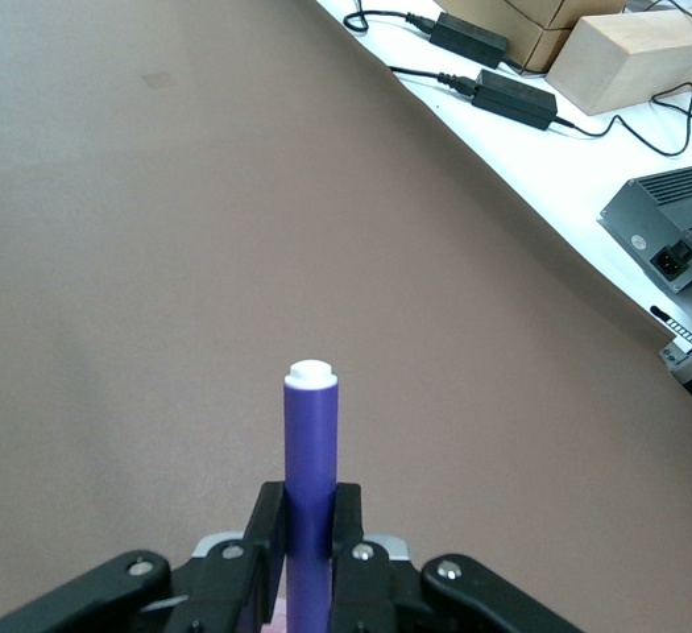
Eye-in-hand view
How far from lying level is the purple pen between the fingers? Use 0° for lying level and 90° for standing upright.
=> 44°.
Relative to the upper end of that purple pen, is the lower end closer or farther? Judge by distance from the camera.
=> Farther.
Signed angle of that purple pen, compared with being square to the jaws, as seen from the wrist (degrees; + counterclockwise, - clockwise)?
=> -2
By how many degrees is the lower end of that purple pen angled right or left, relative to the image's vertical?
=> 0°.
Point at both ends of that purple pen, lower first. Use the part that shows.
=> (308, 632) and (310, 360)
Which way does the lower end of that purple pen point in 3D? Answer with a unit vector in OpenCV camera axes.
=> (-0.02, 0.99, 0.15)
